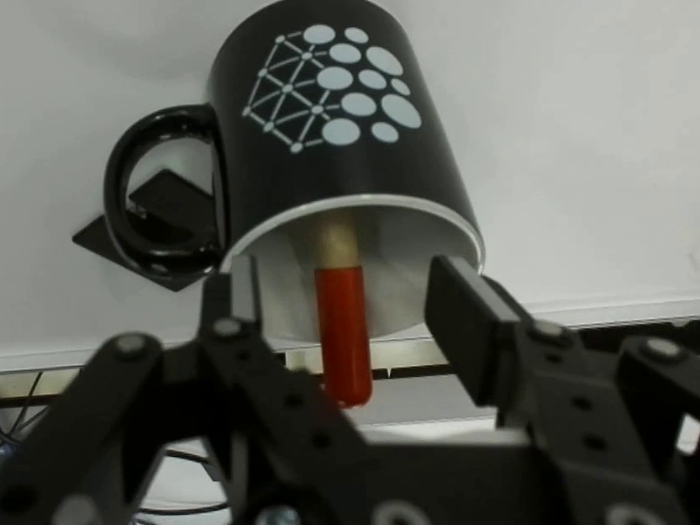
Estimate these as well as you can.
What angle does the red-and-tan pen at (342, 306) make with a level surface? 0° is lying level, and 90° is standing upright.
56°.
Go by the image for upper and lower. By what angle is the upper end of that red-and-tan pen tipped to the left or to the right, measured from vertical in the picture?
To the left by 6°.
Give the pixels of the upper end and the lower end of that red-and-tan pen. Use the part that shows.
(332, 210) and (351, 406)
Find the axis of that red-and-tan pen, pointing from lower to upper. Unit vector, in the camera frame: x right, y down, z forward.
(-0.09, -1.00, 0.01)
